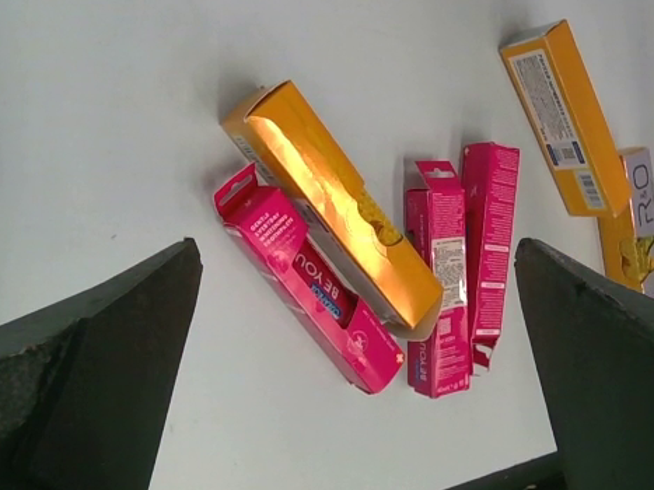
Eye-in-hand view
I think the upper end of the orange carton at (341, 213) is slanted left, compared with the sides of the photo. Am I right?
yes
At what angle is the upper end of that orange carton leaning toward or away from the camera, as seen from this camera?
toward the camera by 23°
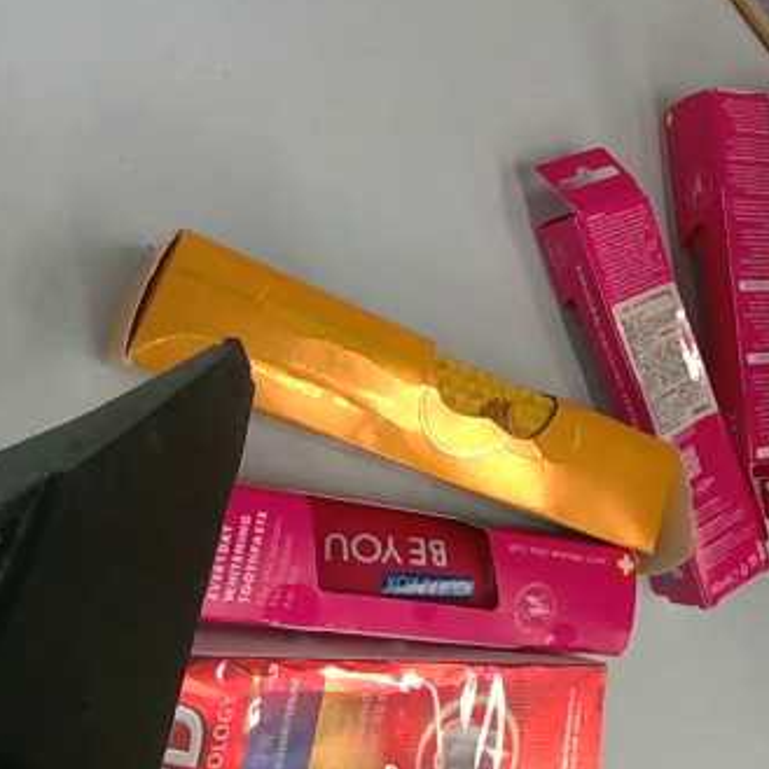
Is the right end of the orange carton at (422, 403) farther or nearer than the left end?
farther
